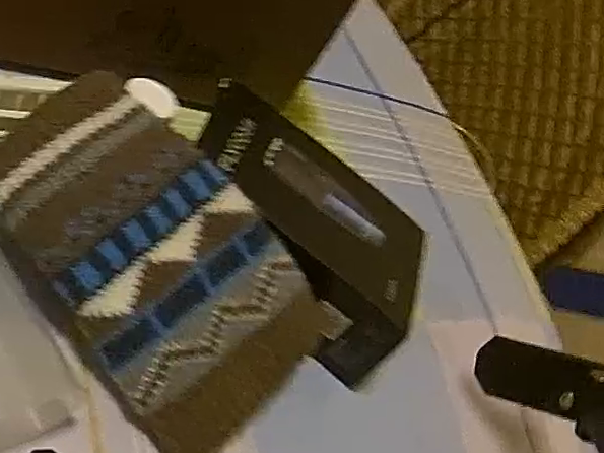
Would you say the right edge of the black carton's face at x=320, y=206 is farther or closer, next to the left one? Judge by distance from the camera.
farther
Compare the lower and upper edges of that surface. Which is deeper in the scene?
upper
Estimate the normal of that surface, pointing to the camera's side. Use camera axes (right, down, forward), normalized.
(0.56, -0.60, -0.57)
